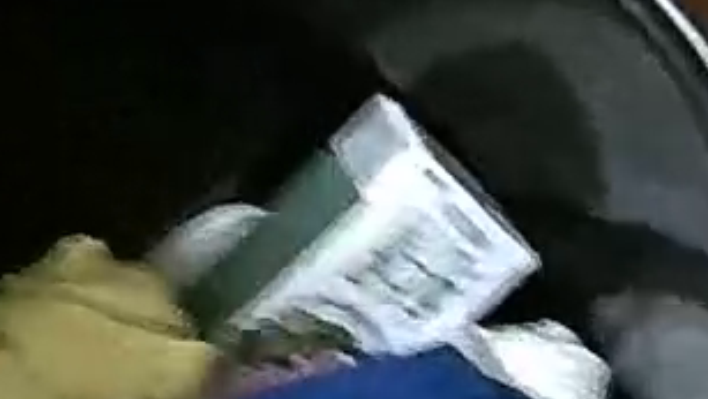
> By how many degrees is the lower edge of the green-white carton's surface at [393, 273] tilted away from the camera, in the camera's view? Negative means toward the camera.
31
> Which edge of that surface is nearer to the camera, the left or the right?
Left
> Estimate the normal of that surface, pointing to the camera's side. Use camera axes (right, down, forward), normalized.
x=0.15, y=0.47, z=-0.87
